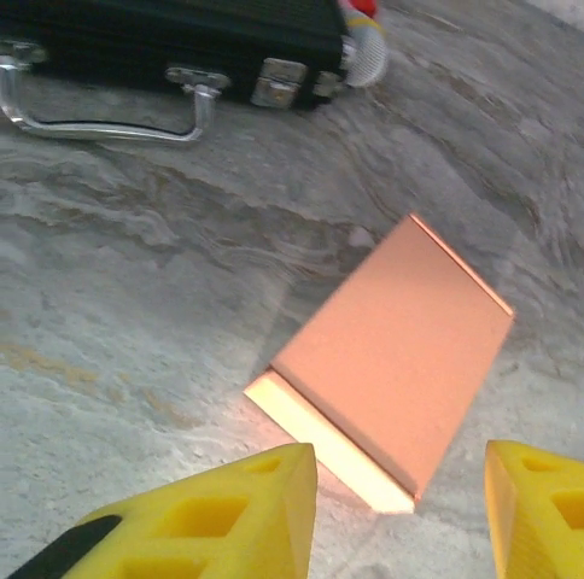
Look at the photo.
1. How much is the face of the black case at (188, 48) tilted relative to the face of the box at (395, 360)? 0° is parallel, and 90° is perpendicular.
84°.
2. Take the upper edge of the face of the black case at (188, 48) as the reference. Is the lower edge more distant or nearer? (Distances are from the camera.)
More distant.
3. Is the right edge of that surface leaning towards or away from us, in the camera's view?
Away from us.
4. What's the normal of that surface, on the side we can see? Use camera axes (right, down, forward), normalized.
[0.26, 0.87, -0.41]
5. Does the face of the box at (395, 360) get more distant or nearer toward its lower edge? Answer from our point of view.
Nearer.
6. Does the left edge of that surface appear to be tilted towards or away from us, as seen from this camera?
Towards us.
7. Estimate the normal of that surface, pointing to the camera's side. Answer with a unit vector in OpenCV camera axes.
[0.31, -0.39, -0.87]
